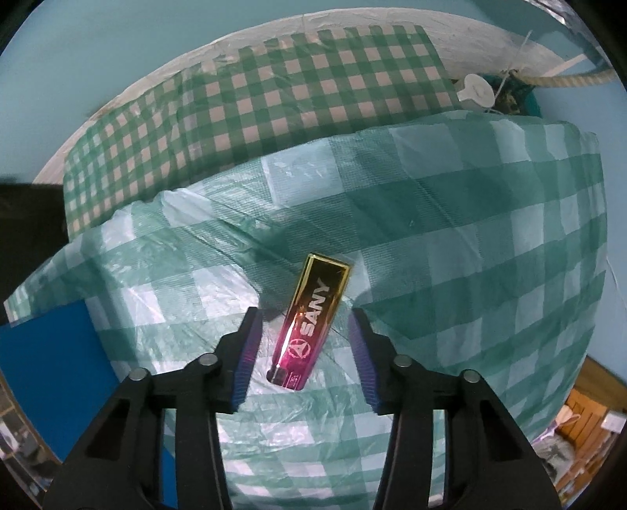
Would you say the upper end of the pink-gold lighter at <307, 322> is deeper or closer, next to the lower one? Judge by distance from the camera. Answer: closer
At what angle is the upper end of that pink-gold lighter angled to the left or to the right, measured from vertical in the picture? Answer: 19 degrees right
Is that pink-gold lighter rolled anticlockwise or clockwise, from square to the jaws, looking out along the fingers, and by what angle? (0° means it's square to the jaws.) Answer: 17 degrees clockwise
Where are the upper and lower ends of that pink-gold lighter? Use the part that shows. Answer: <329, 257> and <284, 387>
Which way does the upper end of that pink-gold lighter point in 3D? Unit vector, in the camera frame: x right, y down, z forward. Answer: x=0.30, y=-0.94, z=-0.16
